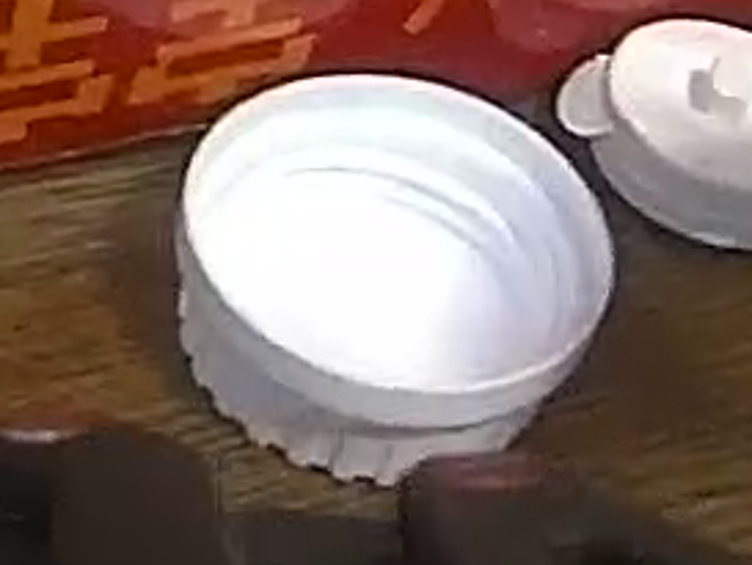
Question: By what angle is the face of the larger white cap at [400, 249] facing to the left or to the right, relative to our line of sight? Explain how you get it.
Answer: Normal (right, down, forward): x=0.23, y=-0.46, z=-0.86
Result: 15° to the right

